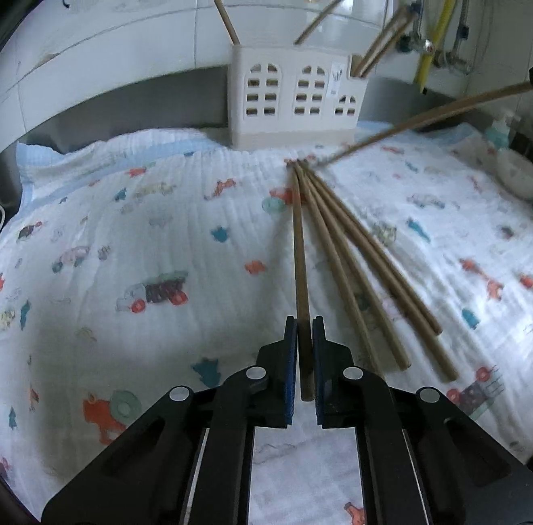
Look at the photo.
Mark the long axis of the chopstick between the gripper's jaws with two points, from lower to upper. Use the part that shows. (308, 400) and (295, 166)
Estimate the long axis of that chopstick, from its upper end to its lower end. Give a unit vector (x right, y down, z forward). (-0.06, 0.71, -0.70)
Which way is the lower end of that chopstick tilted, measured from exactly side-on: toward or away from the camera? toward
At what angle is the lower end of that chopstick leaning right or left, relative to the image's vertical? right by 3°
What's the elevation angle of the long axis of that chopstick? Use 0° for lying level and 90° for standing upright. 3°
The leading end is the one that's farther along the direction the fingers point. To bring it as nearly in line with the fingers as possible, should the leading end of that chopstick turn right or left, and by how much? turn it right by 3°
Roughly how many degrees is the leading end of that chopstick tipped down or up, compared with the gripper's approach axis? up by 30°
